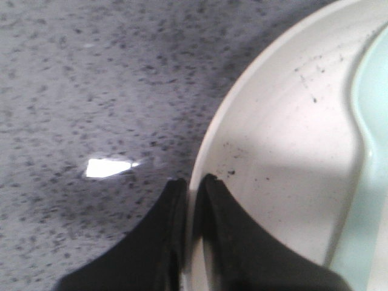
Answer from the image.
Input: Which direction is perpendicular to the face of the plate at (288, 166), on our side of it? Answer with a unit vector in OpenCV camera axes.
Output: [0.04, 0.17, -0.98]
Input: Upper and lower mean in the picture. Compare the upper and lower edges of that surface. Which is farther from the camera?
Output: Lower.
